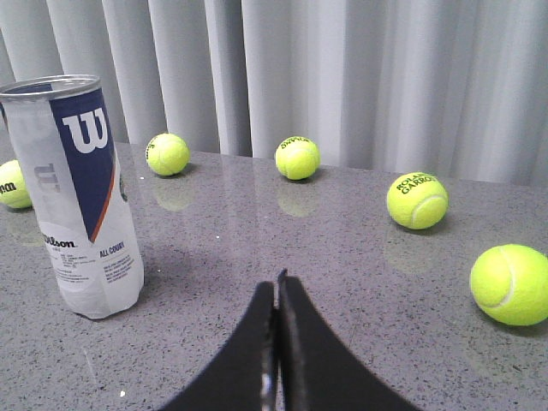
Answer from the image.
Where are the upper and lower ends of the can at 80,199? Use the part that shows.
42,77 and 114,313

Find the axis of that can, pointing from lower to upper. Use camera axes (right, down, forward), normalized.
x=-0.02, y=-0.84, z=-0.55

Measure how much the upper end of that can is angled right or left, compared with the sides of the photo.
left by 17 degrees

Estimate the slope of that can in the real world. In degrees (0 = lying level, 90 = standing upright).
84 degrees

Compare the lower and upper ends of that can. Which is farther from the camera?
lower

